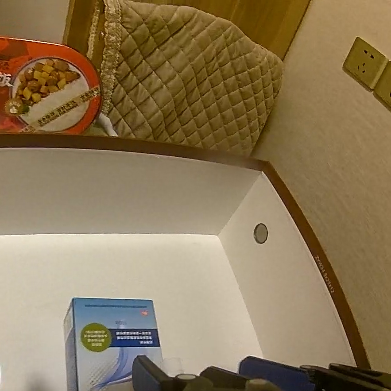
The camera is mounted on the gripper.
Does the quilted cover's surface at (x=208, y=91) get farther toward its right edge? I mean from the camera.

yep

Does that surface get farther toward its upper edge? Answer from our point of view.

nope

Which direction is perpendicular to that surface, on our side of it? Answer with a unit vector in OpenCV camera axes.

(0.56, 0.59, -0.58)

